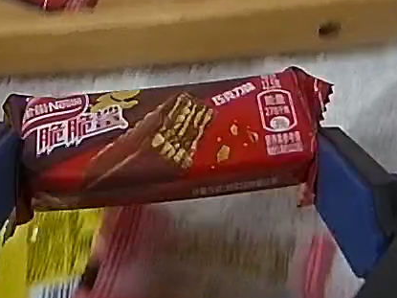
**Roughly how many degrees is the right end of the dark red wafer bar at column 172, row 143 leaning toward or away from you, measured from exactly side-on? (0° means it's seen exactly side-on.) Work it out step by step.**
Ends: right column 335, row 120; left column 9, row 159
Axis, left to right (right, down, forward): [0.99, -0.12, 0.08]
Result: 3 degrees away from me.

